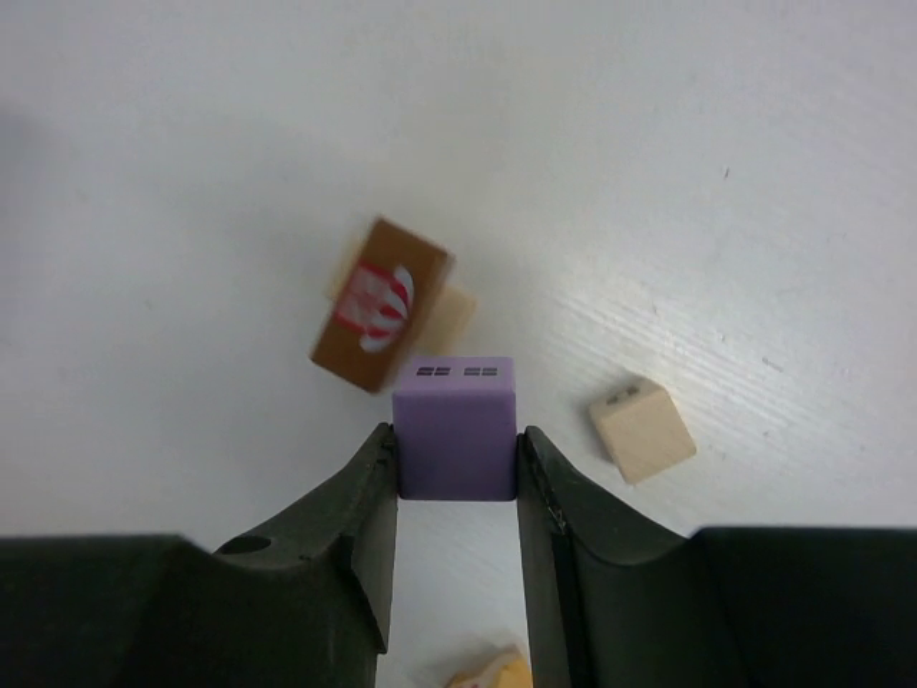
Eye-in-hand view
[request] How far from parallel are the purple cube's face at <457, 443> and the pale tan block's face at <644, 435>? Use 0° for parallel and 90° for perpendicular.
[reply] 9 deg.
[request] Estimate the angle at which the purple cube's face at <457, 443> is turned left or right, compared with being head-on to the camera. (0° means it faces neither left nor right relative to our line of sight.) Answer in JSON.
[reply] {"direction": "left", "degrees": 5}
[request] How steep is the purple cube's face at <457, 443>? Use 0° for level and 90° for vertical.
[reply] 9 deg.
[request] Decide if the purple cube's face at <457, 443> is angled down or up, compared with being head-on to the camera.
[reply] Down.
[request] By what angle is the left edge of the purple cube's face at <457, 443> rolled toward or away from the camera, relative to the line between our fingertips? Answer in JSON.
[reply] {"direction": "away", "degrees": 4}
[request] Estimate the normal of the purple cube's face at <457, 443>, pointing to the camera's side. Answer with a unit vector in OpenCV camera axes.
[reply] x=-0.07, y=0.21, z=-0.97
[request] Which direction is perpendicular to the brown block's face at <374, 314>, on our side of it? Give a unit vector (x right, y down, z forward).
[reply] x=-0.13, y=0.07, z=-0.99
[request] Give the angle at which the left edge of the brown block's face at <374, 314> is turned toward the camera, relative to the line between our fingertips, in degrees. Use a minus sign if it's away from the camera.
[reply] -7
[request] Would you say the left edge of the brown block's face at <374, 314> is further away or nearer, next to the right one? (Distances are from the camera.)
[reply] Further away.
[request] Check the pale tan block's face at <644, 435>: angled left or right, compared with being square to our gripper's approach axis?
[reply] Left.
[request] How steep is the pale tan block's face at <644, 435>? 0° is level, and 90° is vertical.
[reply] 1 deg.
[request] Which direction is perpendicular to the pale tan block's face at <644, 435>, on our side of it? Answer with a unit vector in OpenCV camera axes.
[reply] x=-0.12, y=0.06, z=-0.99
